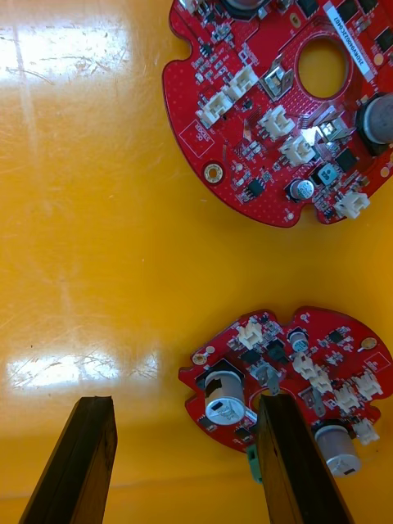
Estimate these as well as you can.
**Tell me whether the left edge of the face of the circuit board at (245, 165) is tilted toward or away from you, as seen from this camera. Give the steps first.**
Normal (right, down, forward): [0.22, 0.21, -0.95]
Result: toward

